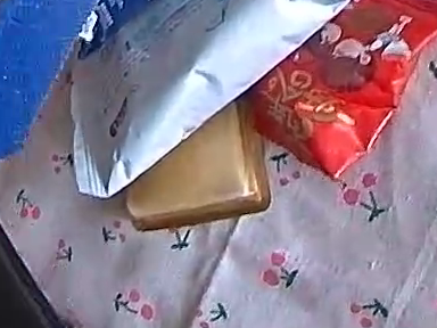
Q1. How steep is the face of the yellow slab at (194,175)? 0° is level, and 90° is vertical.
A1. 5°.

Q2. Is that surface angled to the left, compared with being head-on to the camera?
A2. Yes.

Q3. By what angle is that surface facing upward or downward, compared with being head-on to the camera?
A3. Up by 11°.

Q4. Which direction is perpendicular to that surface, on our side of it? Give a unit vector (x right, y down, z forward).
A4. x=-0.53, y=-0.16, z=-0.83

